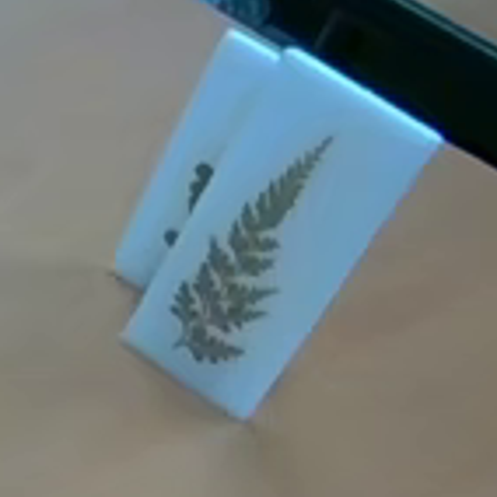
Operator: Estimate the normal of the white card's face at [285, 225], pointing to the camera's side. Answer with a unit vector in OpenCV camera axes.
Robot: x=-0.43, y=0.26, z=-0.87
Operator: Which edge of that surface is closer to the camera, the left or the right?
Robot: The right edge
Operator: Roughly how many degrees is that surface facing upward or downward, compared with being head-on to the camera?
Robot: 16 deg downward
